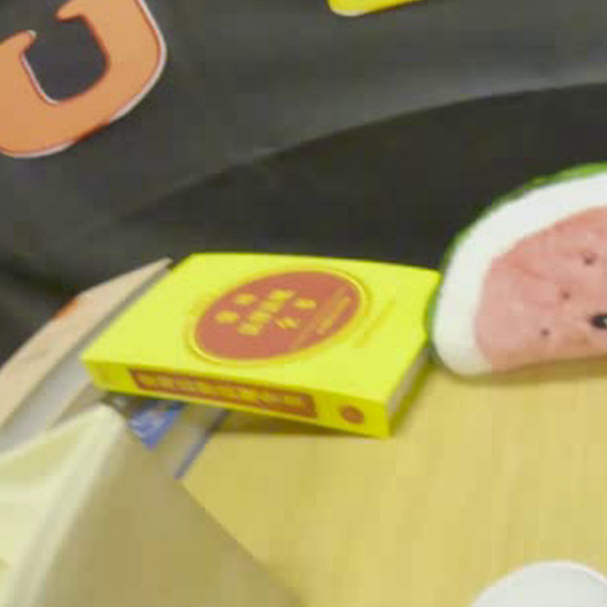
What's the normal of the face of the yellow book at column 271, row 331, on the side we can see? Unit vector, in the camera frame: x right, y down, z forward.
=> (-0.16, -0.80, -0.58)
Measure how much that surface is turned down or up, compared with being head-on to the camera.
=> 52 degrees up
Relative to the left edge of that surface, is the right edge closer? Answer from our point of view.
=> yes
